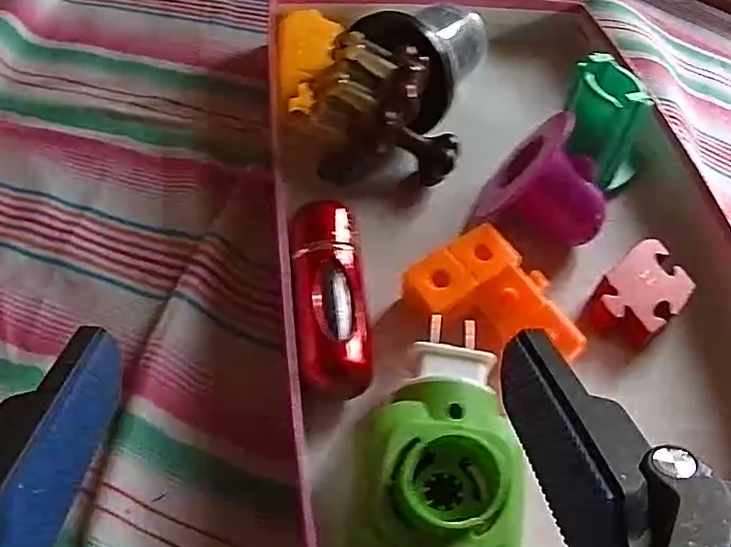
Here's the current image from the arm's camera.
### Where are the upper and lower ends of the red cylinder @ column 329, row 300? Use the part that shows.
column 322, row 200 and column 336, row 399

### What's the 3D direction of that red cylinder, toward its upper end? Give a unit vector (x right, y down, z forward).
[-0.10, -0.85, 0.51]

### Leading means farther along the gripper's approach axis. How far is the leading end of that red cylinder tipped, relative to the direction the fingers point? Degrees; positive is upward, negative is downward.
33

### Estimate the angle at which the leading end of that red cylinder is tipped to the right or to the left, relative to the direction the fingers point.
3° left.

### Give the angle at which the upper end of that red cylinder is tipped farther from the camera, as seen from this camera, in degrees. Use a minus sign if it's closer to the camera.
30

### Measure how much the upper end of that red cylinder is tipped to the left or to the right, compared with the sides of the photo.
4° left.

